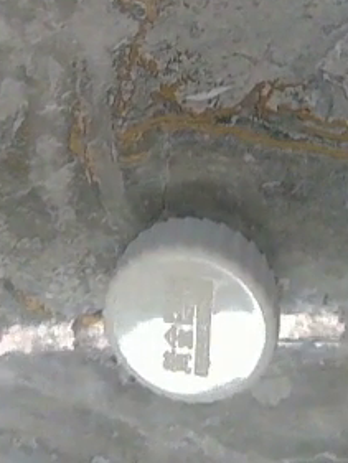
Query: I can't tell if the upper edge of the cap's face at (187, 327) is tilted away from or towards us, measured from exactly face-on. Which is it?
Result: Towards
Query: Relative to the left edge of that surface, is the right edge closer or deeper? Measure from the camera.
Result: Closer
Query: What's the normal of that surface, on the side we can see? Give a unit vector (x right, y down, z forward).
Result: x=-0.16, y=0.43, z=-0.89
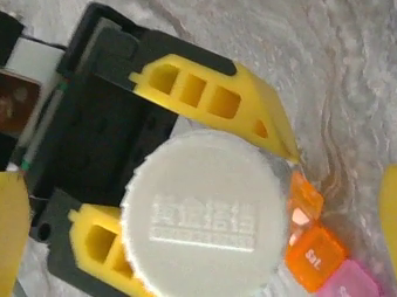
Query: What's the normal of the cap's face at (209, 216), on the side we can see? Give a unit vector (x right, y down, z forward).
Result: x=-0.03, y=0.01, z=-1.00
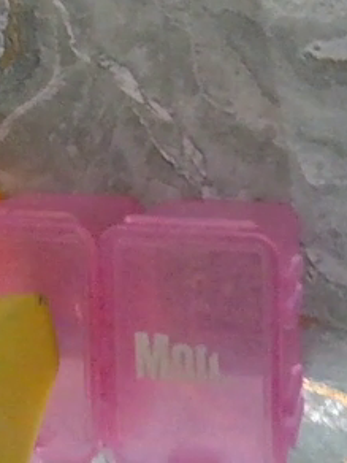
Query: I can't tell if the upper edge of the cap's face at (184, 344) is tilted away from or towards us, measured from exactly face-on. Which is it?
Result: Towards
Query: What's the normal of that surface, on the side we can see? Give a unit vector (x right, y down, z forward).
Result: x=-0.33, y=0.27, z=-0.90
